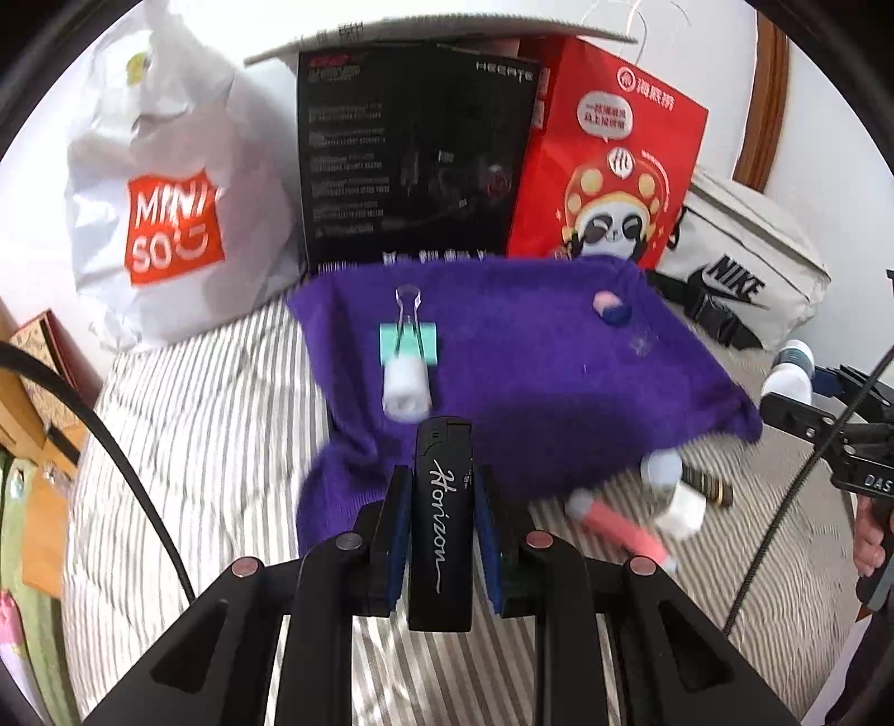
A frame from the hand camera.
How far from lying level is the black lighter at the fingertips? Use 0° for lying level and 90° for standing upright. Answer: 6 degrees
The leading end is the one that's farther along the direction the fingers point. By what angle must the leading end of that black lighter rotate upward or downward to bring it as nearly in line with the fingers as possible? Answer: turn it down by 41 degrees
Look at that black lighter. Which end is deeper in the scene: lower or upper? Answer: upper
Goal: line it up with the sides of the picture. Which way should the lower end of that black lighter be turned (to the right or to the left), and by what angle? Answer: turn it right by 2 degrees
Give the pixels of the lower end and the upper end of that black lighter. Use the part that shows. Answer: (x=438, y=631) and (x=446, y=416)
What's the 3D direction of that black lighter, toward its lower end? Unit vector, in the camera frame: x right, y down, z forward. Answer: x=-0.03, y=0.79, z=-0.61
